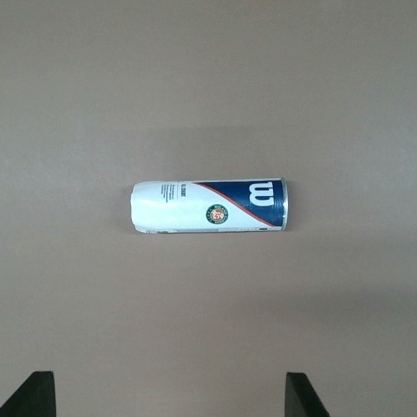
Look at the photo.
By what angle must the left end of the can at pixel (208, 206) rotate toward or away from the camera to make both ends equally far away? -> turn it 2° toward the camera
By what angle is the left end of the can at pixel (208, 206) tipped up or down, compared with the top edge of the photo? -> 1° down
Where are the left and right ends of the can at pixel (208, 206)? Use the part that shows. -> (131, 208) and (287, 205)
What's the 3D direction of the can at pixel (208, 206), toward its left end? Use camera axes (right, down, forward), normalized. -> x=-1.00, y=0.02, z=0.04
